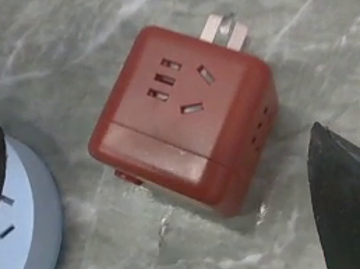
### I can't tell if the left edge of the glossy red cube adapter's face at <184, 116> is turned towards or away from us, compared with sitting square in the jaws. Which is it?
Away

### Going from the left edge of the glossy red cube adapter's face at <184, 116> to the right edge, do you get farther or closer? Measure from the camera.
Closer

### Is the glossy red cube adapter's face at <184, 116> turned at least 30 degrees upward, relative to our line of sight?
No

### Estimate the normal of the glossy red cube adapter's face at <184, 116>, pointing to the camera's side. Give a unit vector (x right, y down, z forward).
(-0.20, -0.21, -0.96)

